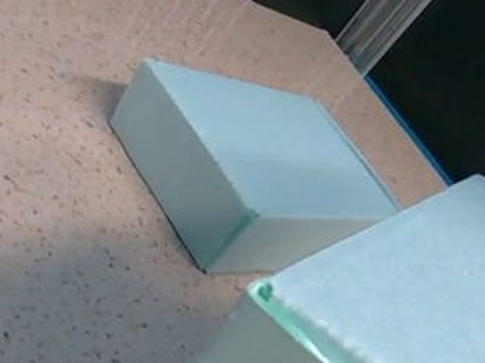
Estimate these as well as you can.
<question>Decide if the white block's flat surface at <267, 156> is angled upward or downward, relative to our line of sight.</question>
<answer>Upward.</answer>
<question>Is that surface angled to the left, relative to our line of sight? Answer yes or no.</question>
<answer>No.</answer>
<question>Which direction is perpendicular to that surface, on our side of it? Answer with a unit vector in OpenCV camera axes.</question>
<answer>x=0.58, y=-0.69, z=-0.43</answer>
